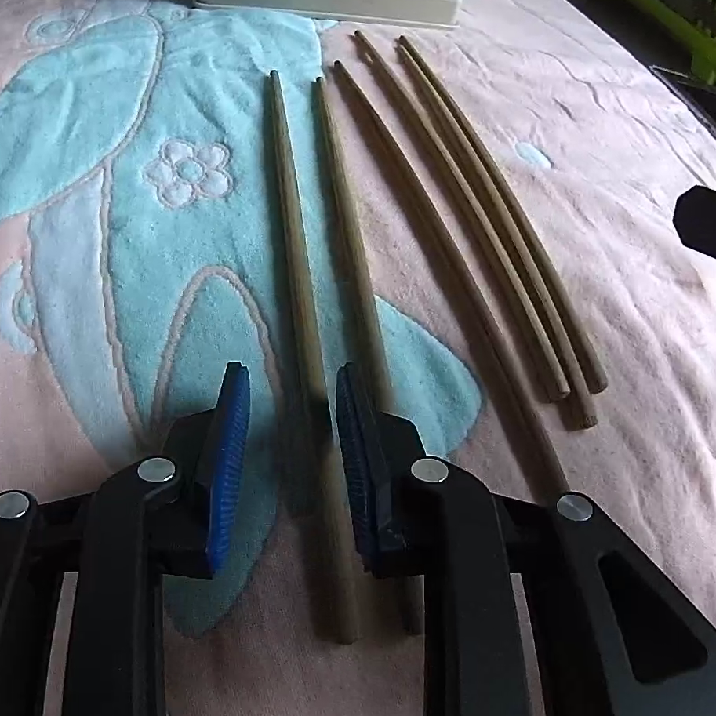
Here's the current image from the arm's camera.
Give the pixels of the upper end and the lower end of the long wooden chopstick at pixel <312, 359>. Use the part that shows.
<272, 71> and <350, 643>
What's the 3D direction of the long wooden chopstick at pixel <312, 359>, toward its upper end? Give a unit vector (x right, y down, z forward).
x=-0.17, y=-0.91, z=0.39
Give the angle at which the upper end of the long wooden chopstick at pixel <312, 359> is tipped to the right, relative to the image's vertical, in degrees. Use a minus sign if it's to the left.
-8
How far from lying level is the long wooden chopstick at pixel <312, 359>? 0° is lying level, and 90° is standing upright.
1 degree
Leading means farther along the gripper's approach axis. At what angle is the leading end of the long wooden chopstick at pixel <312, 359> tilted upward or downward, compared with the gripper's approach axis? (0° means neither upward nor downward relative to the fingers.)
up by 38 degrees
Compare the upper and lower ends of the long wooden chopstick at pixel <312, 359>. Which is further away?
upper
